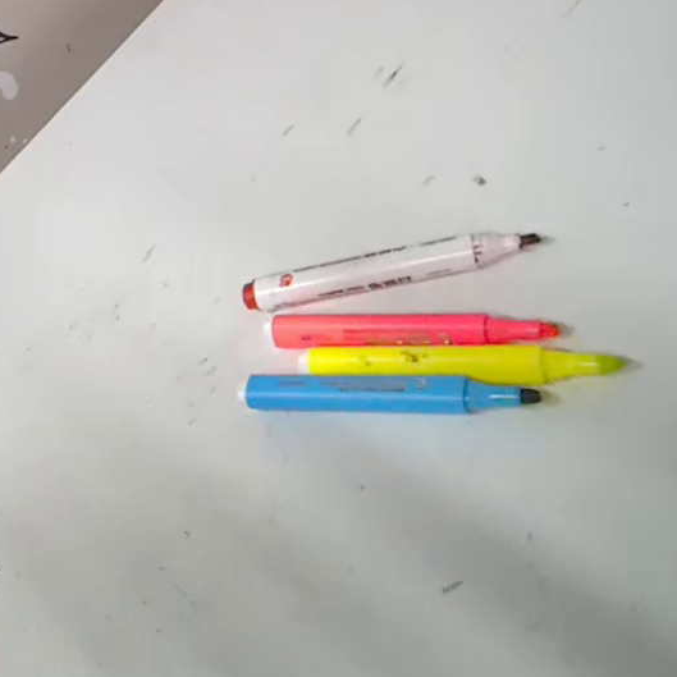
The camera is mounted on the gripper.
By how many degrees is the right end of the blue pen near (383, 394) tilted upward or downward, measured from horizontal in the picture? 1° down
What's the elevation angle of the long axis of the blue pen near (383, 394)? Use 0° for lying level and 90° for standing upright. 1°
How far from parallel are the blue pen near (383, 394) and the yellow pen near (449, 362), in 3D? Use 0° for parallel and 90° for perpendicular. 3°
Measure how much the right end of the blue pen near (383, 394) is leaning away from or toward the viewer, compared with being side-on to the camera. 16° toward
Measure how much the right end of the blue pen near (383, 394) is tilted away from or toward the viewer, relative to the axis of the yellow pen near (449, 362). 2° toward
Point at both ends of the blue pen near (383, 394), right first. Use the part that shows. (541, 396) and (243, 393)
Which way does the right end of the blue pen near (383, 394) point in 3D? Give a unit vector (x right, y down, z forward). x=0.95, y=-0.03, z=-0.32
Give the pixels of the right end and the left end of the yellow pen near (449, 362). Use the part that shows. (625, 366) and (298, 359)
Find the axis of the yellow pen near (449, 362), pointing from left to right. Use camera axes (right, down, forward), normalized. x=0.96, y=0.00, z=-0.28
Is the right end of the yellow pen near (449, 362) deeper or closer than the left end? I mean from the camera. closer
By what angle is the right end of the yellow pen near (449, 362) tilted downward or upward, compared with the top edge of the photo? 1° down
